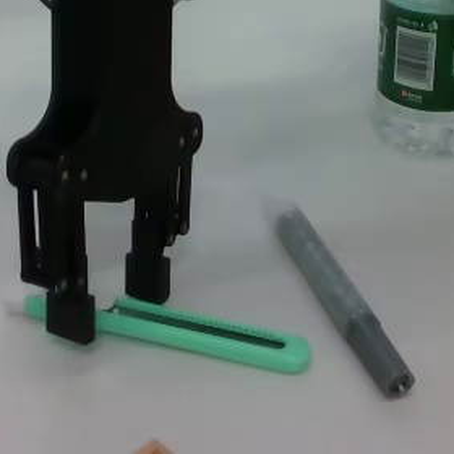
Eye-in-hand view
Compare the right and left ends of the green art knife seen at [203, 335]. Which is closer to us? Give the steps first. Ends: right [311, 360]; left [96, 311]
Axis, left to right (right, down, forward): (0.95, 0.18, -0.24)
Result: Right
